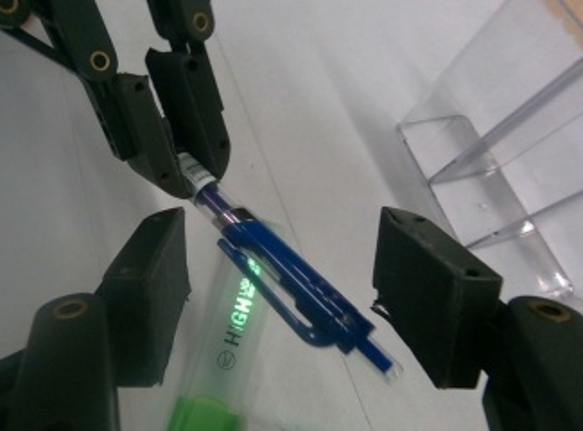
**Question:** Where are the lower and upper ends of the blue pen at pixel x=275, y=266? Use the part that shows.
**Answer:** x=390, y=381 and x=172, y=163

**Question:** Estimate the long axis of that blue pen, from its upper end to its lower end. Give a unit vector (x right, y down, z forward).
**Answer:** [0.70, 0.64, -0.31]

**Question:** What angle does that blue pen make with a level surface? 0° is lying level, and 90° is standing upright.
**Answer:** 13°

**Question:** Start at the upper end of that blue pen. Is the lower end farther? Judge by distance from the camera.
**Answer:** Nope

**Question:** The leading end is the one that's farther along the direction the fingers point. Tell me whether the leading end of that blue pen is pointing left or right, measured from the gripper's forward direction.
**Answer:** Left

